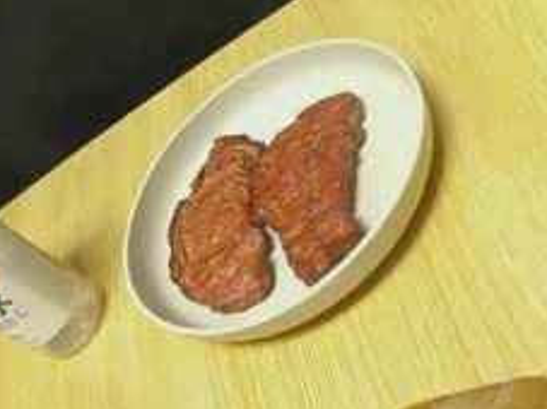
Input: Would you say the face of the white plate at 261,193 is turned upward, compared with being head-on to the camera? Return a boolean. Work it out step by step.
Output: Normal (right, down, forward): x=-0.61, y=-0.48, z=-0.63
Result: true
